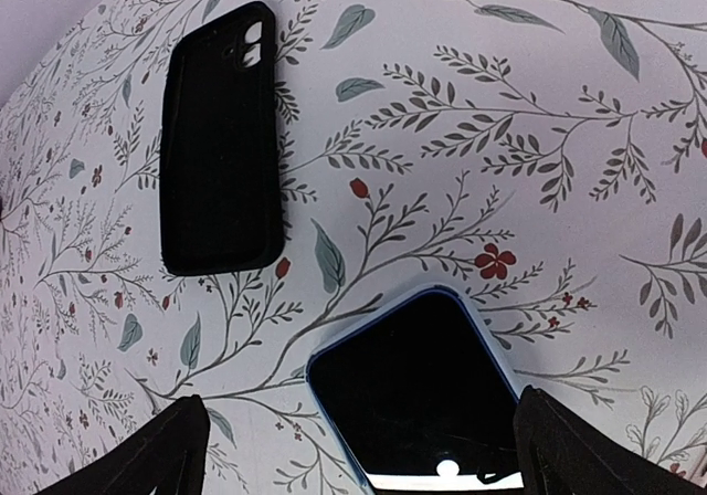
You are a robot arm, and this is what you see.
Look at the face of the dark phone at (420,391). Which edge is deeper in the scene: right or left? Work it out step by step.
Normal (right, down, forward): [-0.37, -0.05, -0.93]
Result: left
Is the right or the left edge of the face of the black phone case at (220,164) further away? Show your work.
Normal (right, down, forward): [-0.38, -0.06, -0.92]
Result: left
